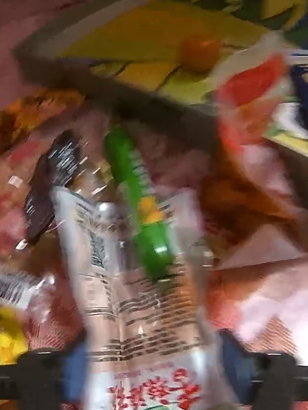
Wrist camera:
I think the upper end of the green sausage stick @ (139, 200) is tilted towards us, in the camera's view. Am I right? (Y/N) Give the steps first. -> Ends: upper (111, 124); lower (168, 276)
Axis, lower to upper (right, down, forward): (-0.29, -0.71, 0.64)
Result: N
